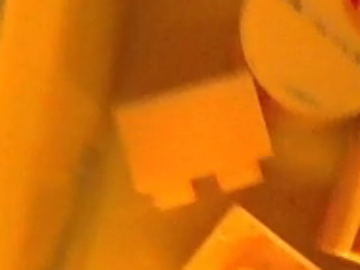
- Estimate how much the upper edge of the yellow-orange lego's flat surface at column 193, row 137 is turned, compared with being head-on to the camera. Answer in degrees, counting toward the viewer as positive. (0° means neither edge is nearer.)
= -5
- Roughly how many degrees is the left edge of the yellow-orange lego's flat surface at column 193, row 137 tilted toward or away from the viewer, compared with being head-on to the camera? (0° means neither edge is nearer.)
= 1 degree toward.
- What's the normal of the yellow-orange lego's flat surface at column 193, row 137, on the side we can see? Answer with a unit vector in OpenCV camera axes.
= [0.00, -0.10, -1.00]
